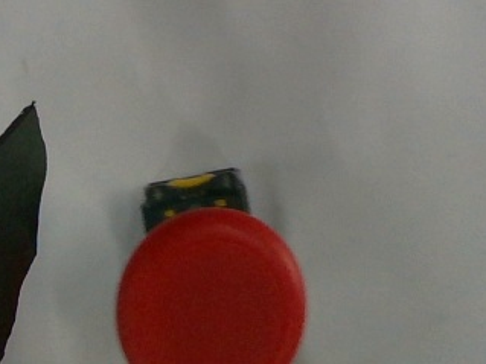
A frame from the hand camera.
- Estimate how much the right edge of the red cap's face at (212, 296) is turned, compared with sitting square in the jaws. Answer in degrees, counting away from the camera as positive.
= 5
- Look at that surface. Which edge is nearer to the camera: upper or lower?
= The upper edge.
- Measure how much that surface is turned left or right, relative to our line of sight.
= 2 degrees right.
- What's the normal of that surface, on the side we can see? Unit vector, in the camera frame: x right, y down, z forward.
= (0.08, 0.13, -0.99)
